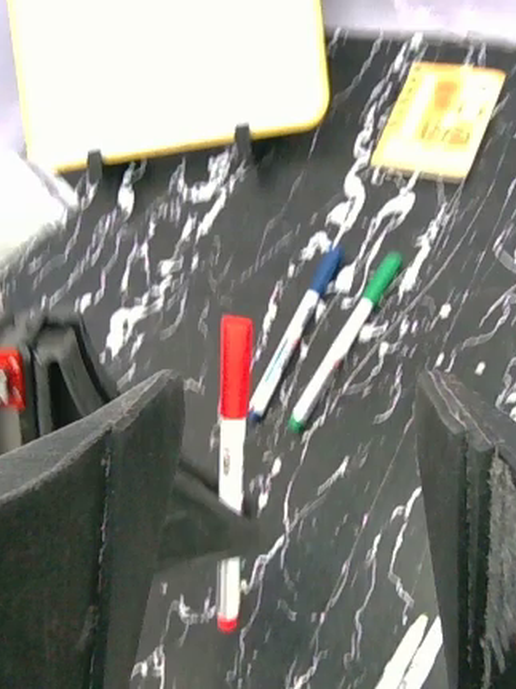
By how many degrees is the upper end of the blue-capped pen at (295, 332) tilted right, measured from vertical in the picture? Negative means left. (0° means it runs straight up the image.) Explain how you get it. Ends: upper (339, 246); lower (249, 419)
Result: 27
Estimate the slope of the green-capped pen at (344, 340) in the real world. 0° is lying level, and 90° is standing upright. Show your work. Ends: lower (289, 428); upper (398, 254)
Axis, upper to lower (right, down, forward): [-0.54, 0.82, -0.16]
Up: [-0.39, -0.43, -0.82]
Result: 0°
